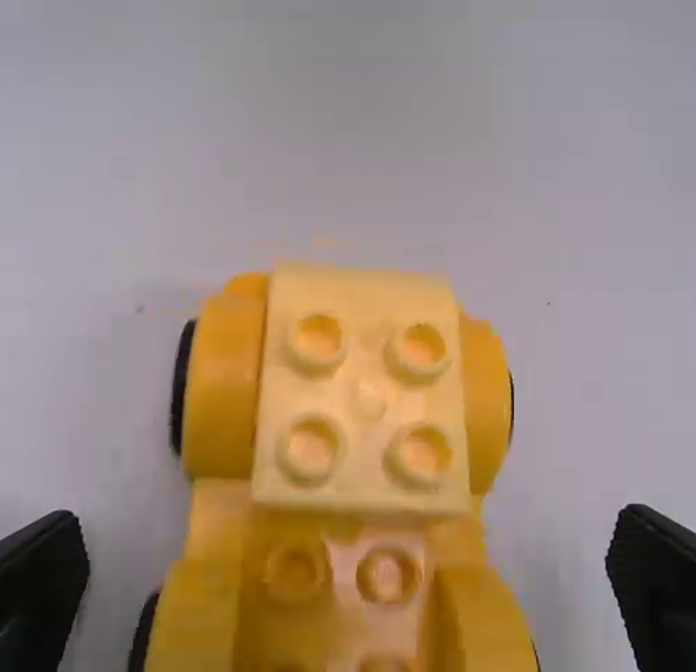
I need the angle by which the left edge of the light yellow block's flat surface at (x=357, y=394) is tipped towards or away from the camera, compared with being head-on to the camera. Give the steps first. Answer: Normal (right, down, forward): (0.14, -0.41, -0.90)
Result: 10° towards
